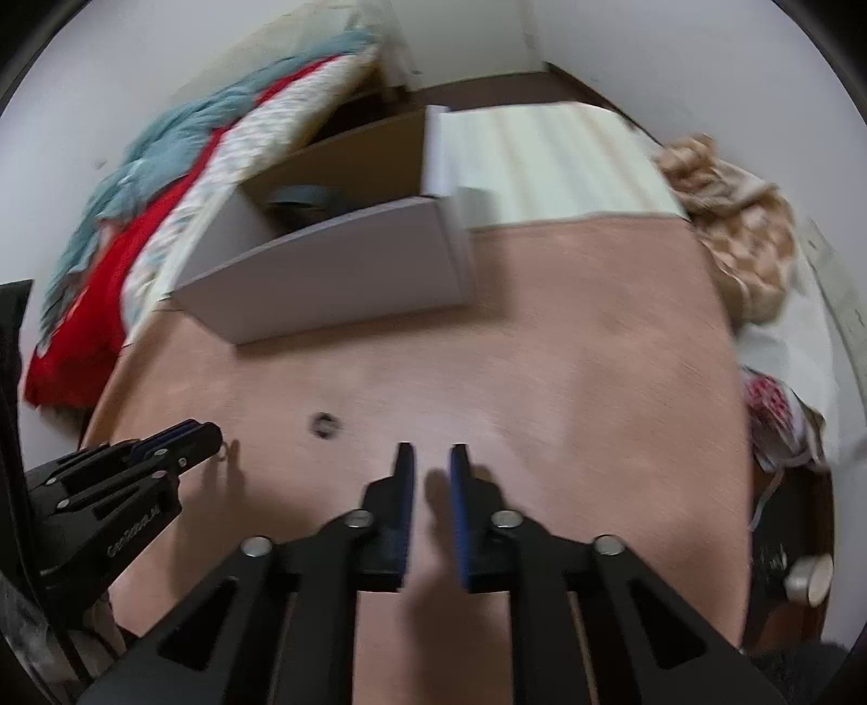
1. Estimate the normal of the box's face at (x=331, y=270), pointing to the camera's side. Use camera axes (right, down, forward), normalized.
[-0.02, 0.87, -0.49]
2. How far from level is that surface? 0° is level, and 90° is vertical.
90 degrees
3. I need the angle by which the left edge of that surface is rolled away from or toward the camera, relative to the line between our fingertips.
1 degree away
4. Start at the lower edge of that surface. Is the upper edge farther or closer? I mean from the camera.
Closer
